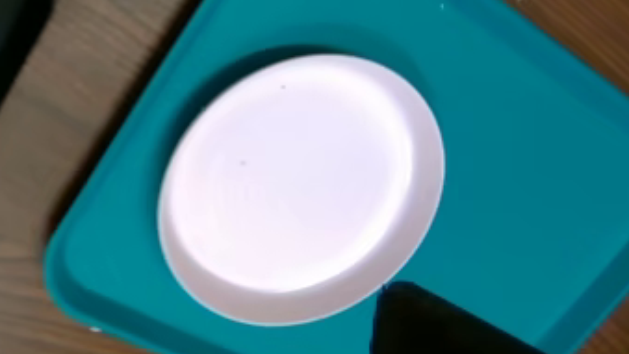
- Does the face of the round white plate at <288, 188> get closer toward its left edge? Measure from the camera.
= Yep.
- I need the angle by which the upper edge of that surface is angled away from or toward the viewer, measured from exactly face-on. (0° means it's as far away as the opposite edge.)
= Toward the viewer by 29°.
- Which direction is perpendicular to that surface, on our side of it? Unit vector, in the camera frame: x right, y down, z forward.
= x=0.45, y=0.43, z=-0.79
